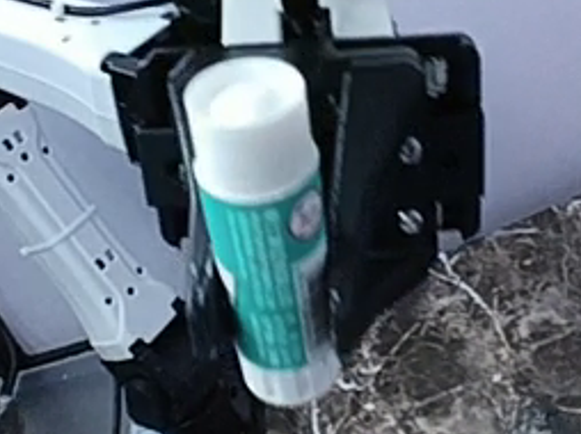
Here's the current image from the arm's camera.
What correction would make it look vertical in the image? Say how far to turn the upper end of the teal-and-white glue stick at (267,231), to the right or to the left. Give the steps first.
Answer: Ends: upper (231,58); lower (303,403)
Result: turn it to the right by 12 degrees
